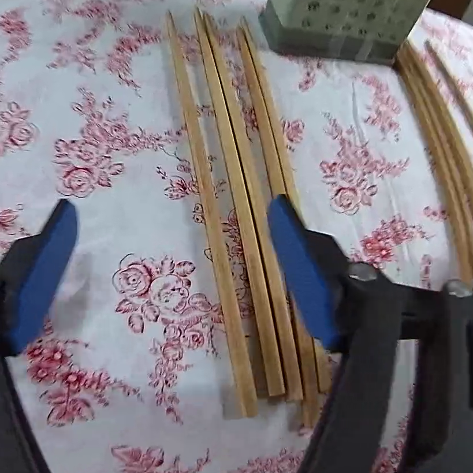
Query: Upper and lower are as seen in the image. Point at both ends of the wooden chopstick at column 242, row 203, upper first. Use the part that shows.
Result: column 195, row 9 and column 277, row 395
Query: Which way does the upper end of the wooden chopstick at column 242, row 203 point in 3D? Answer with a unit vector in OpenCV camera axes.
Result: [-0.18, -0.92, 0.33]
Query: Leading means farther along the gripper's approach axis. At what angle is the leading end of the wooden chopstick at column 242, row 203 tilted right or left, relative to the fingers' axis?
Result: left by 6°
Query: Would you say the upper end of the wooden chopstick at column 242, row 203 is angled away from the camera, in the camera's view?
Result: yes
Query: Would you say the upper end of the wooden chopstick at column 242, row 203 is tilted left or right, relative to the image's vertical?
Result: left
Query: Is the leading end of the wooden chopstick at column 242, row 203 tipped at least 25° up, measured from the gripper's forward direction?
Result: yes
